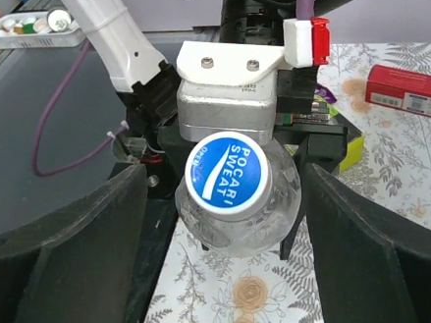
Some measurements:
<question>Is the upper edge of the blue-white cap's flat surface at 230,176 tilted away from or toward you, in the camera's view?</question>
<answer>away</answer>
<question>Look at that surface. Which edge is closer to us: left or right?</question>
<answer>right</answer>
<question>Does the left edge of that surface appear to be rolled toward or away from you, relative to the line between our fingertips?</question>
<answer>away</answer>
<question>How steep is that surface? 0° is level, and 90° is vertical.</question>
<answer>20°</answer>
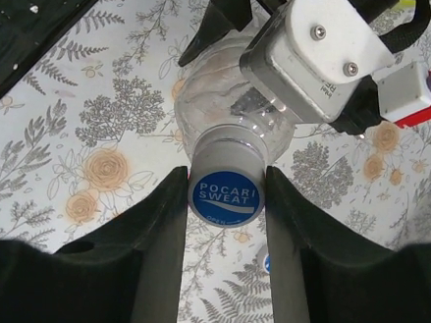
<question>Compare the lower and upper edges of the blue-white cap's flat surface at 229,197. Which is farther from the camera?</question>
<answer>lower</answer>
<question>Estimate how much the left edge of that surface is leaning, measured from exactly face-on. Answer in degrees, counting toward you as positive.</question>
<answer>-3</answer>
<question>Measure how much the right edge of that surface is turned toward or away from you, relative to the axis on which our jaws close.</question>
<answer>toward by 2°</answer>
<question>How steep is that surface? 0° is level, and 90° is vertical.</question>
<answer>25°</answer>
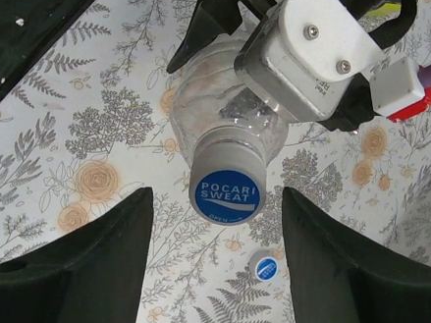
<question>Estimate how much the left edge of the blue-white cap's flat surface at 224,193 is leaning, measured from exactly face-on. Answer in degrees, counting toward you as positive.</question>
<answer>-1</answer>
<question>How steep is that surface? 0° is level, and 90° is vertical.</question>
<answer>29°</answer>
